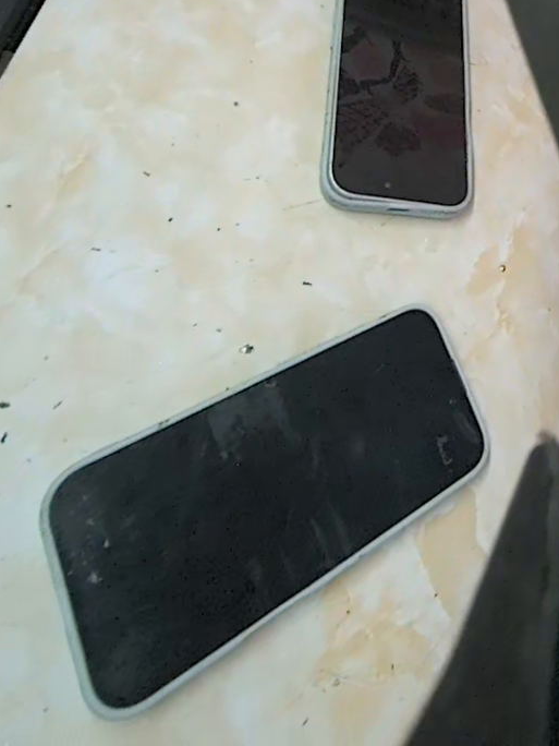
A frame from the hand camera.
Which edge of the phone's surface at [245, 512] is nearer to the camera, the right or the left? Left
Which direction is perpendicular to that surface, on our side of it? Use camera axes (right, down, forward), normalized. (0.20, -0.23, -0.95)
